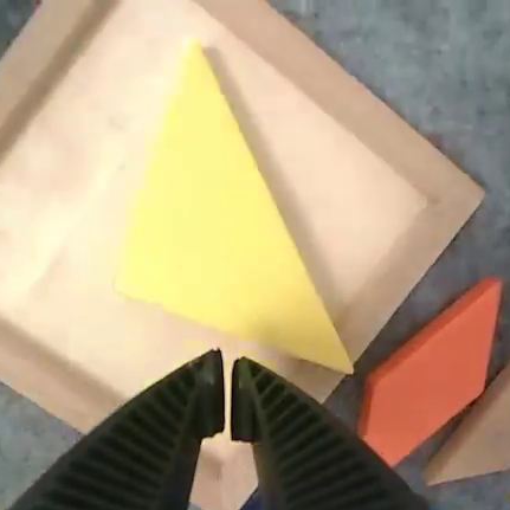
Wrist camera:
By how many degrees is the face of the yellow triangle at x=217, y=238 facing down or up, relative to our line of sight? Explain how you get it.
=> Normal (right, down, forward): (0.05, 0.09, -0.99)
Result: Down by 3 degrees
